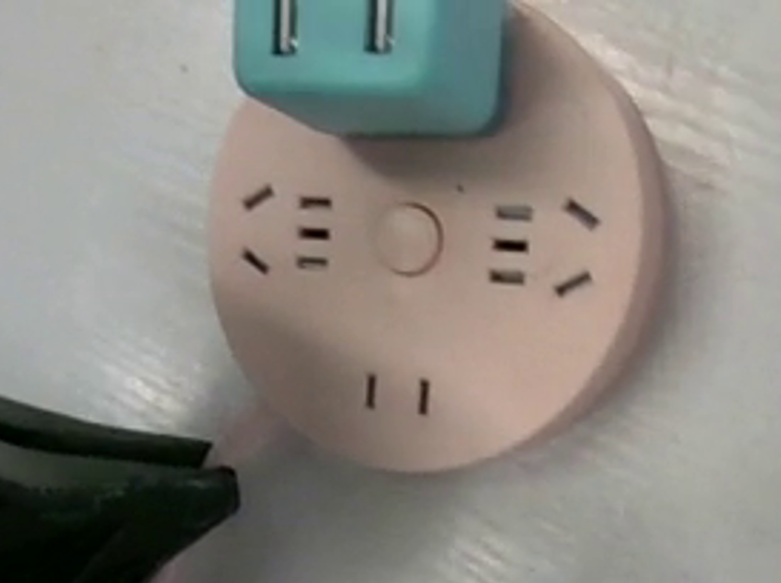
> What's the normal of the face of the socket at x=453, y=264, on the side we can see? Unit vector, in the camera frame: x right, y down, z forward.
[-0.34, -0.04, -0.94]
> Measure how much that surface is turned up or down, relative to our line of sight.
up by 4 degrees
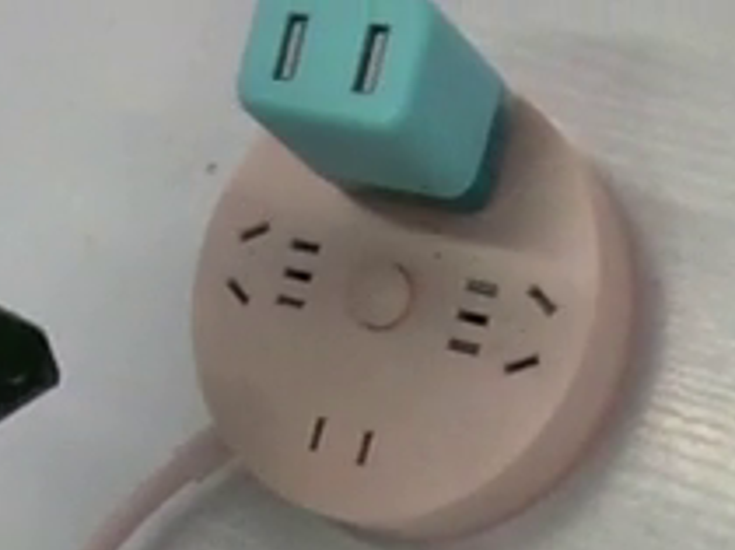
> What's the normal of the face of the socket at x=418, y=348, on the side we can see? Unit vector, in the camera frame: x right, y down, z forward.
[-0.42, -0.28, -0.87]
